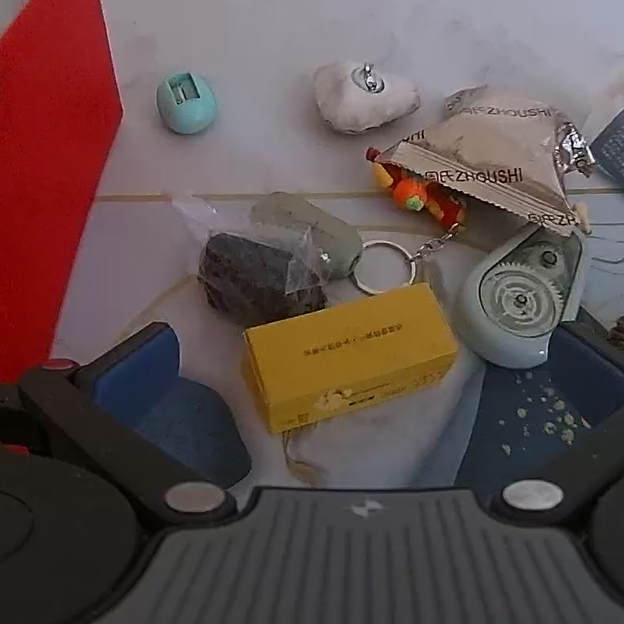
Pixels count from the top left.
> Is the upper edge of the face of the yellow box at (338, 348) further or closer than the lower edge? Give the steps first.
Normal (right, down, forward): x=0.10, y=-0.40, z=-0.91
Result: further
